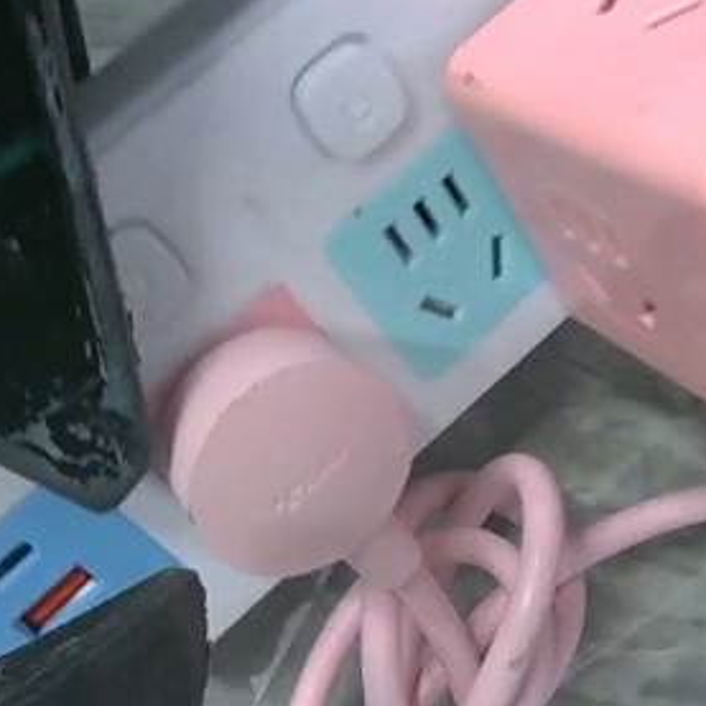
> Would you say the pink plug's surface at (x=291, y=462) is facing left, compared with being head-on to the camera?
no
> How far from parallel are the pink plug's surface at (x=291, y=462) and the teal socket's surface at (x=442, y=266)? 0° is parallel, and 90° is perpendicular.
3°
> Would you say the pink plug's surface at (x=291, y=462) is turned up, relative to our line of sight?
no
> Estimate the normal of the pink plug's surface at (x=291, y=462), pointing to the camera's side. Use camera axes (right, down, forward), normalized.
[0.32, 0.26, -0.91]
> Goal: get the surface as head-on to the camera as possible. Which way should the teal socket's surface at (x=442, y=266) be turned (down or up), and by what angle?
turn it up by 15°
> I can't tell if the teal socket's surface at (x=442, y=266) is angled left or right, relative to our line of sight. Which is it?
right
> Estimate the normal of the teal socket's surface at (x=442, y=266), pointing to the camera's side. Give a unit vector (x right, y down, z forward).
[0.32, 0.30, -0.90]
